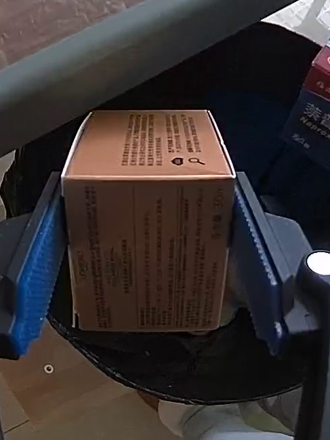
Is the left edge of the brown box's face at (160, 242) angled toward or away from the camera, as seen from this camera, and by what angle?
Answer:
Toward the camera by 3°.
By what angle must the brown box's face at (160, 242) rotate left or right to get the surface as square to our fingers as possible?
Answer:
0°.
